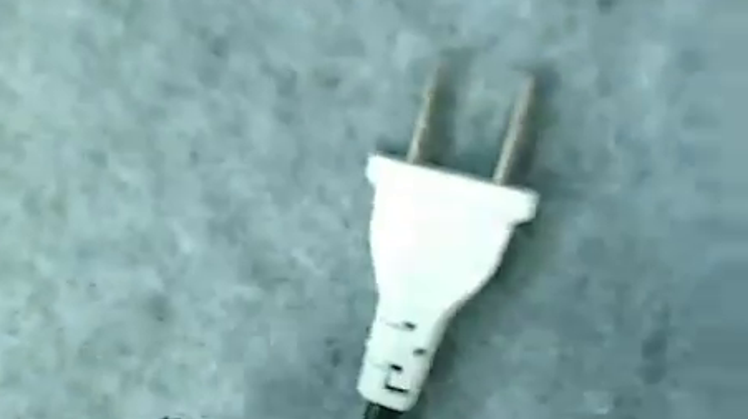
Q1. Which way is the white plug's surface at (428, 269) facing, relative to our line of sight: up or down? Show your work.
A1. Normal (right, down, forward): x=-0.07, y=0.22, z=-0.97
Result: down

